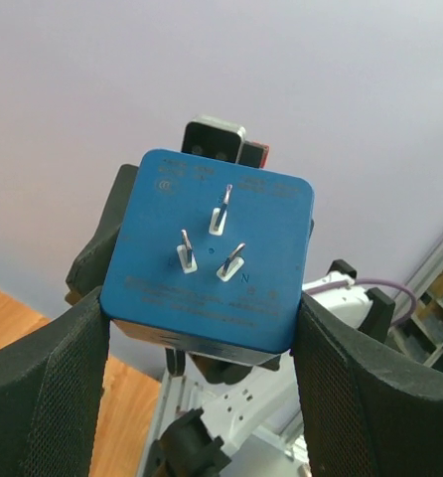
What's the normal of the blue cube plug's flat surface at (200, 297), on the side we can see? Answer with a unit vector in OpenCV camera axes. (0.04, -0.32, -0.95)
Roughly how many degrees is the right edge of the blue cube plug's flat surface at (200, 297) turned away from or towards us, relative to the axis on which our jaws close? 0°
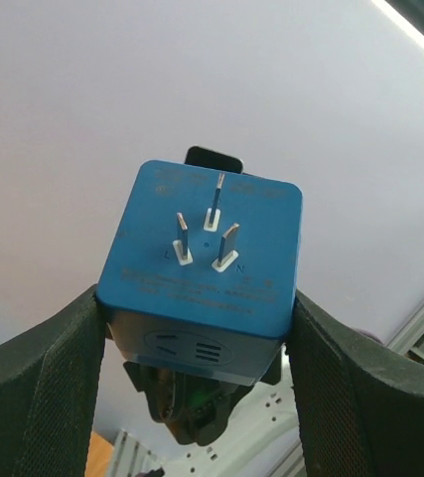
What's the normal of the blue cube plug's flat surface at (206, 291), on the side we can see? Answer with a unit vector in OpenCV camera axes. (0.03, -0.47, -0.88)
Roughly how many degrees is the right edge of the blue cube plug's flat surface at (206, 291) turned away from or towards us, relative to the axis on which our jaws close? 0°
